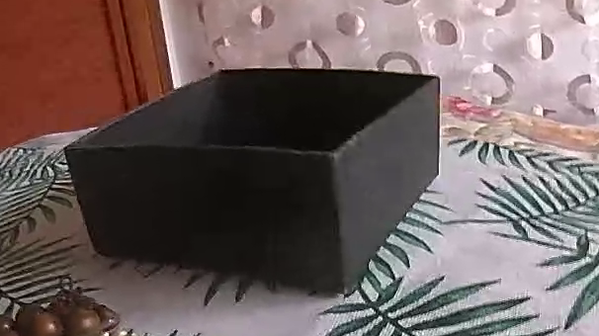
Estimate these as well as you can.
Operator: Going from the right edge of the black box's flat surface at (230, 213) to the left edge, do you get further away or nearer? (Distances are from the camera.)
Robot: further away
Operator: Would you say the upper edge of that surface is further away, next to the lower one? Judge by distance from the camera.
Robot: nope
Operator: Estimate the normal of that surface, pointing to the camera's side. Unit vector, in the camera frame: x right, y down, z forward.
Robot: x=-0.43, y=0.37, z=-0.82
